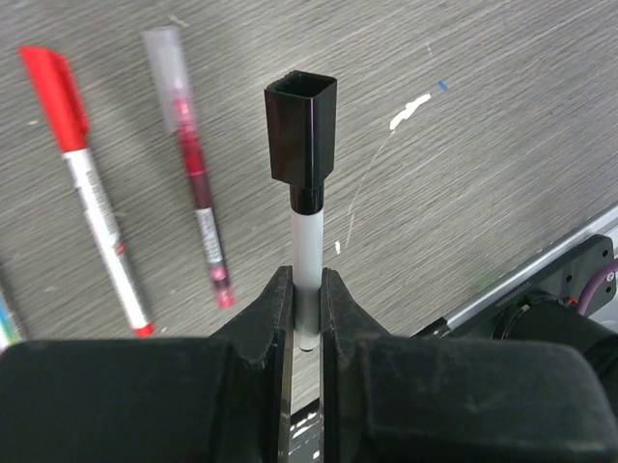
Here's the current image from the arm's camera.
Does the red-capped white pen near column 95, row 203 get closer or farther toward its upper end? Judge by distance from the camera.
Closer.
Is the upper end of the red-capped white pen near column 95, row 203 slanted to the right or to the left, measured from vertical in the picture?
To the left.
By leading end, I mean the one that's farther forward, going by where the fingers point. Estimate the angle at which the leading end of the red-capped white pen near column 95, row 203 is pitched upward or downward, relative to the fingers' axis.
Upward by 61°.
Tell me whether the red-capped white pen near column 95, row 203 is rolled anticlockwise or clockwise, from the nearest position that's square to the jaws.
Anticlockwise.
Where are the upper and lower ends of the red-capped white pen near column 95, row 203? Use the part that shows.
column 39, row 45 and column 143, row 338
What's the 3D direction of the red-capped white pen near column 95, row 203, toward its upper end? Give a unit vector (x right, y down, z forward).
(-0.14, -0.92, -0.36)
